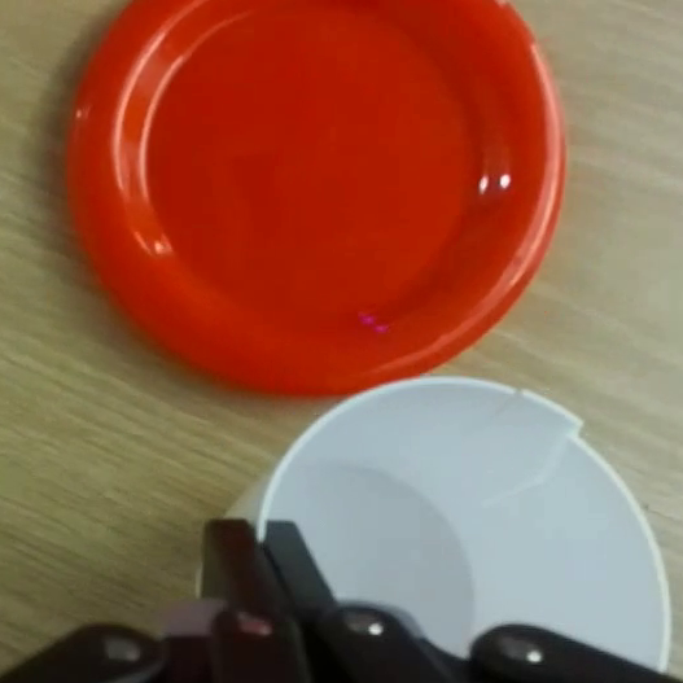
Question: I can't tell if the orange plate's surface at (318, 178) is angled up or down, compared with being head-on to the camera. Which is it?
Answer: Up

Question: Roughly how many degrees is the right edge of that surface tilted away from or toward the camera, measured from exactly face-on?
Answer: 11 deg away

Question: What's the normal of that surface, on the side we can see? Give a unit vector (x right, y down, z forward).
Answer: [0.21, -0.22, -0.95]

